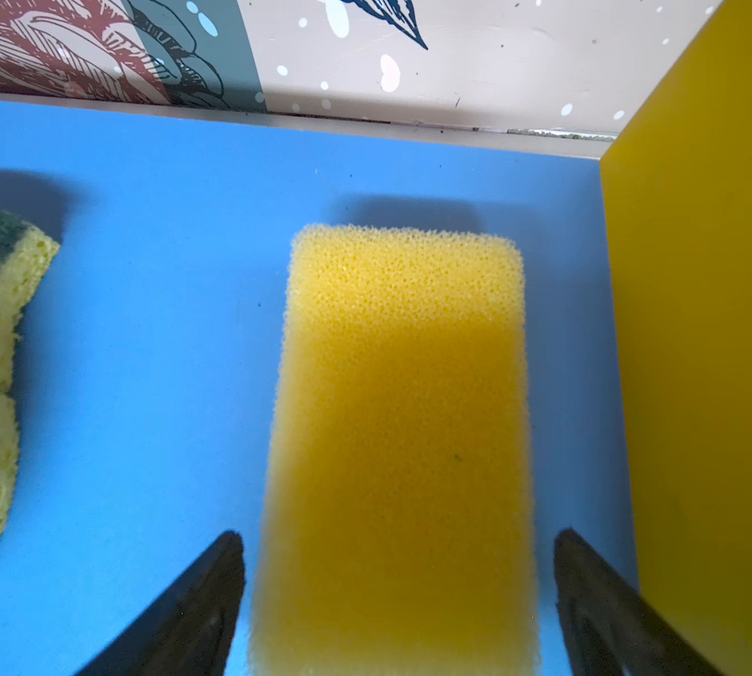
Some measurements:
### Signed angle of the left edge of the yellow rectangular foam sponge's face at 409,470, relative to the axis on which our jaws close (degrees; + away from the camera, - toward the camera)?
-3

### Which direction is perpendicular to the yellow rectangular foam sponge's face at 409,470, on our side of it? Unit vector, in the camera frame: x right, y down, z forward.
[0.00, -0.25, -0.97]

